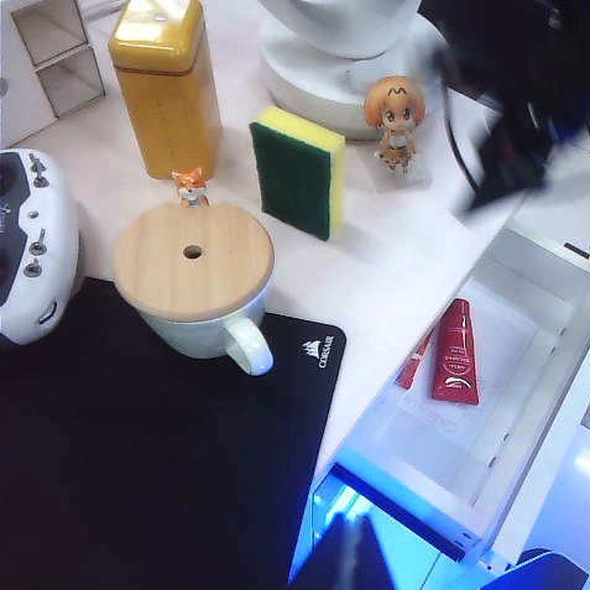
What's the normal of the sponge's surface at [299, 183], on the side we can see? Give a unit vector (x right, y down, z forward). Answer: [-0.49, 0.72, -0.49]
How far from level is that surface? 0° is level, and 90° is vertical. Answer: 90 degrees
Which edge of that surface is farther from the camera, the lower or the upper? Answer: the lower edge
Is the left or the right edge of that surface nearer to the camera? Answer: the right edge
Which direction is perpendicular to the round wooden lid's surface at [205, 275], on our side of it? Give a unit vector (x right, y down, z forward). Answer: [-0.03, -0.56, -0.83]
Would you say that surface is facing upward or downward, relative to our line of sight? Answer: upward
